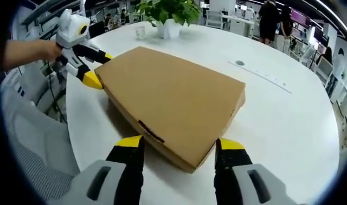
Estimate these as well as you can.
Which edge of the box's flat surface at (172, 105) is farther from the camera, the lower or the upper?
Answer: the upper edge
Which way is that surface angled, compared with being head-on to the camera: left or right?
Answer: left
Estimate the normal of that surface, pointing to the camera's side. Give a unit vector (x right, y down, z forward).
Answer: [-0.13, -0.65, -0.75]
